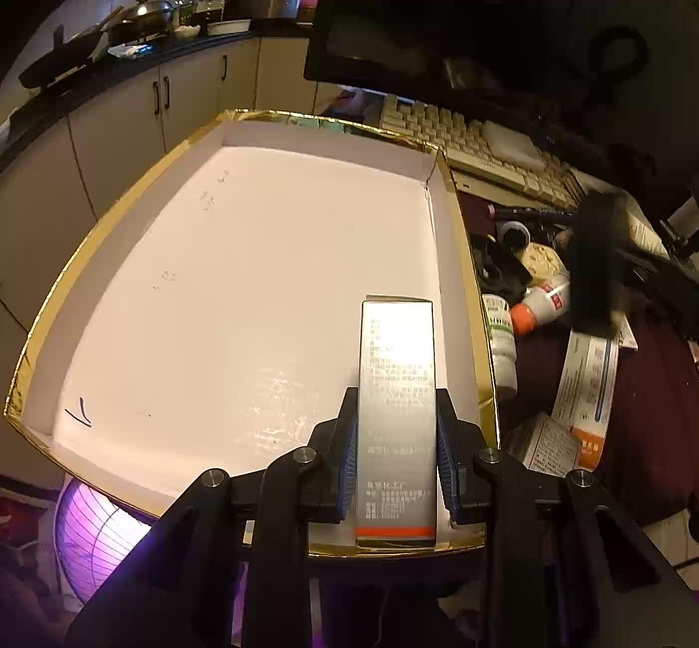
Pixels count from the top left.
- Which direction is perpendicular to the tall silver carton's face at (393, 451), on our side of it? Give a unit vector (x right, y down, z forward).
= (-0.07, -0.43, -0.90)
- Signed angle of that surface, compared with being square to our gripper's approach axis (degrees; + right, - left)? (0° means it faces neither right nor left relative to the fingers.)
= 4
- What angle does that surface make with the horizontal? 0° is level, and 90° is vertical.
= 16°
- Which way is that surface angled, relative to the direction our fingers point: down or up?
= up
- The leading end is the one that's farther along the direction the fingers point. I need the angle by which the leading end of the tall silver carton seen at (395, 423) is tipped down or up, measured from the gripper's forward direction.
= up by 51°
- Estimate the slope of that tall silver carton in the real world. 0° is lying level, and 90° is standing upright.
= 9°
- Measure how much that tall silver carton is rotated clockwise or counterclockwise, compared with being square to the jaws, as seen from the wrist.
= 0°
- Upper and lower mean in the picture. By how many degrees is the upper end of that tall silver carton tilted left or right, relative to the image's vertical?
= 0°
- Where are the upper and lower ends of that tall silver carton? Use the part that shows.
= (395, 296) and (396, 549)
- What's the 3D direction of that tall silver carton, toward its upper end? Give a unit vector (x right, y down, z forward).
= (0.06, -0.91, 0.41)
